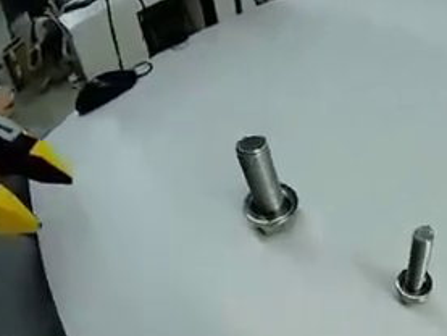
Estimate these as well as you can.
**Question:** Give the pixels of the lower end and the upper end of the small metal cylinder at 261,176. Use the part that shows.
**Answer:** 274,215 and 248,136

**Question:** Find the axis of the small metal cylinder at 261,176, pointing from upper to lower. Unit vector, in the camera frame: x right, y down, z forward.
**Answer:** (0.32, 0.74, 0.59)

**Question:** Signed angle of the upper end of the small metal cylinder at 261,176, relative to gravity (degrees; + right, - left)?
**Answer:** 0

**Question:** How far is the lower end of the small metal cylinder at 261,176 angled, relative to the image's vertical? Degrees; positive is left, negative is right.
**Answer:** -18

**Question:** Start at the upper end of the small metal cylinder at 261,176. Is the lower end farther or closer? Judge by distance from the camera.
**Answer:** farther

